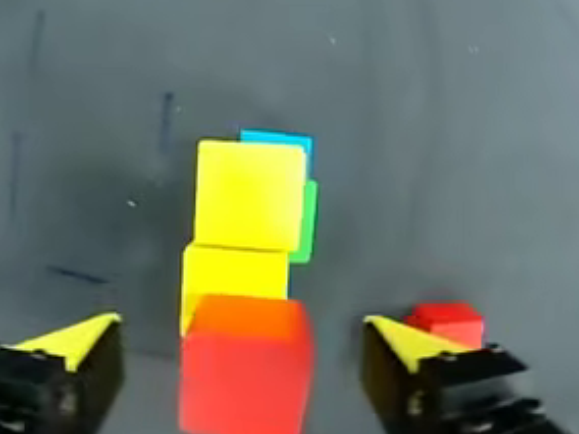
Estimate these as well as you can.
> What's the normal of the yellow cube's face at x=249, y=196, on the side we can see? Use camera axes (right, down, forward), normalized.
[0.06, 0.13, -0.99]
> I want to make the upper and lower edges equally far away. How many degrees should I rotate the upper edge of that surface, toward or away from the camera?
turn it 5 degrees away from the camera
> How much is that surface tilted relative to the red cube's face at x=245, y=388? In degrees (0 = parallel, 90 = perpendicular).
2 degrees
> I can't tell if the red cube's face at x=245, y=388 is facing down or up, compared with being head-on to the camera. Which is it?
down
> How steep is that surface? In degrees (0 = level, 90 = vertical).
2 degrees
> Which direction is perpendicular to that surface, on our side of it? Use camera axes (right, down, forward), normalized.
[0.06, 0.09, -0.99]
